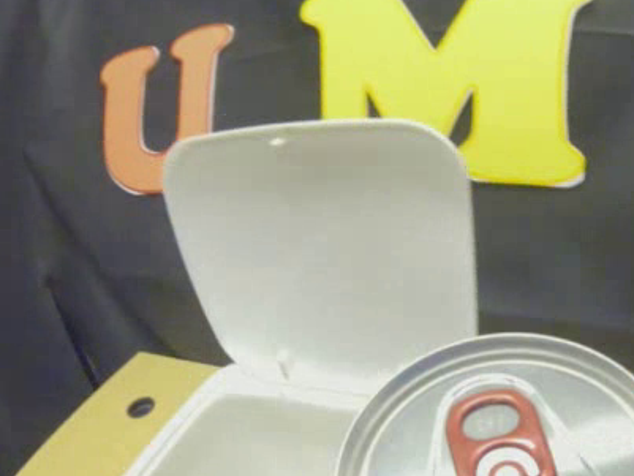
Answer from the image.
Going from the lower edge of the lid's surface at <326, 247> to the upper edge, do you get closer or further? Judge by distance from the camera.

closer

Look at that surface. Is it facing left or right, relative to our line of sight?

left

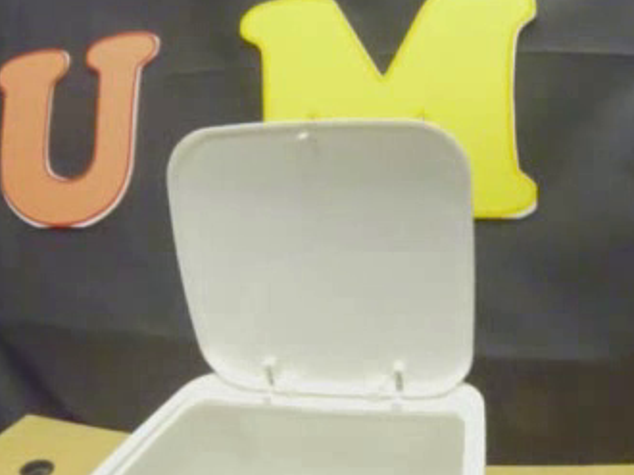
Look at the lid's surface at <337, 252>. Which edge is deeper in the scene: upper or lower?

the lower edge

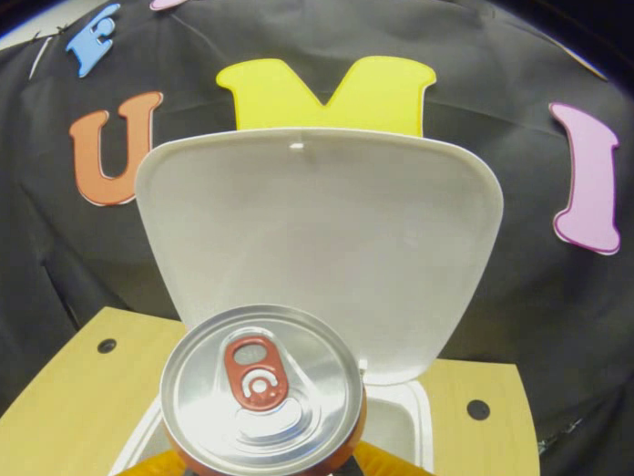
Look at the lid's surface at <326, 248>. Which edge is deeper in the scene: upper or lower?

the lower edge

